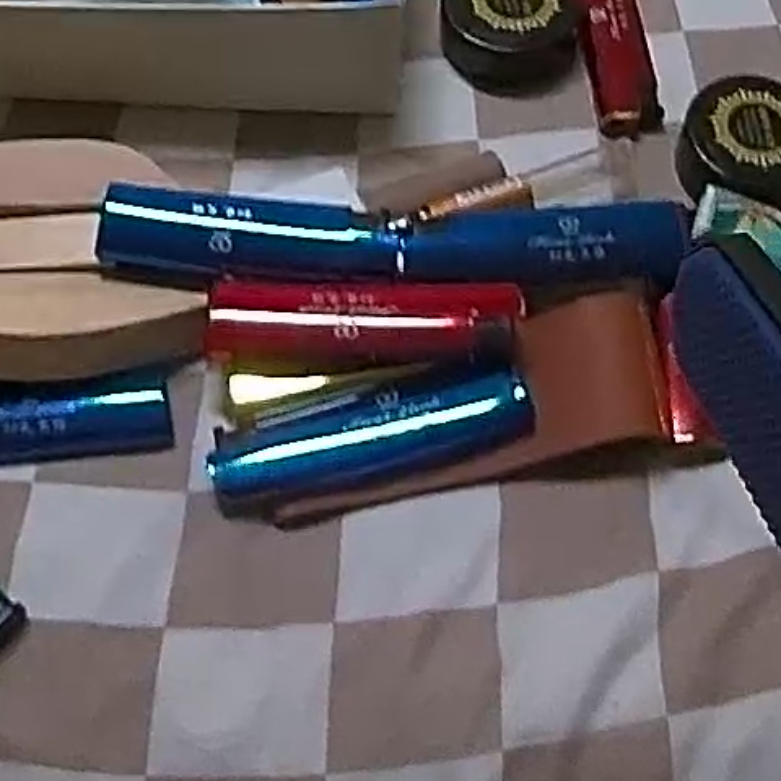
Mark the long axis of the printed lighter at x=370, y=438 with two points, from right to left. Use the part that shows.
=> x=529, y=392 and x=208, y=474
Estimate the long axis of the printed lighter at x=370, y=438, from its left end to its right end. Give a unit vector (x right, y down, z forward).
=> (0.96, -0.25, 0.14)
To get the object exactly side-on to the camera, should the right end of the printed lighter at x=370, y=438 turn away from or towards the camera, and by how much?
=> Turn it towards the camera by 7°.
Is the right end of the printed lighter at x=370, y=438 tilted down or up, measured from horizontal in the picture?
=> Up.
